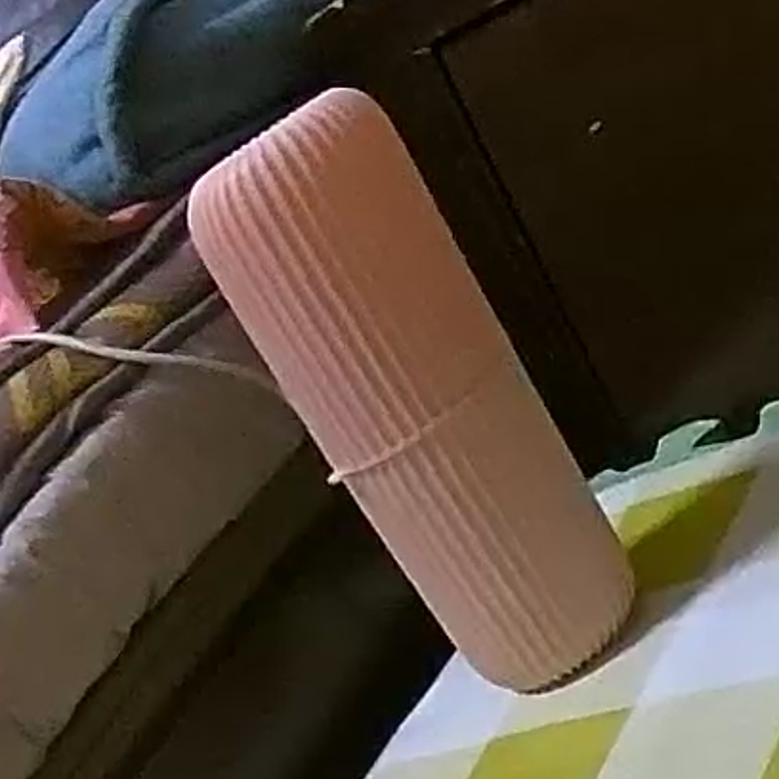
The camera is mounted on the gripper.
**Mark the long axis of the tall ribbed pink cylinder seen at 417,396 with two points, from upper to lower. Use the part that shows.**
268,127 and 581,666

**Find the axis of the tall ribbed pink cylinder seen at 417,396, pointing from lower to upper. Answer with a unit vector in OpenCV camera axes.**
(-0.53, -0.82, -0.23)

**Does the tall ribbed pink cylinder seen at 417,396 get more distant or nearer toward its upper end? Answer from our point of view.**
nearer

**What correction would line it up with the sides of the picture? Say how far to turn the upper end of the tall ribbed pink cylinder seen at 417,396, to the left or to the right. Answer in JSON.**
{"turn": "right", "degrees": 30}

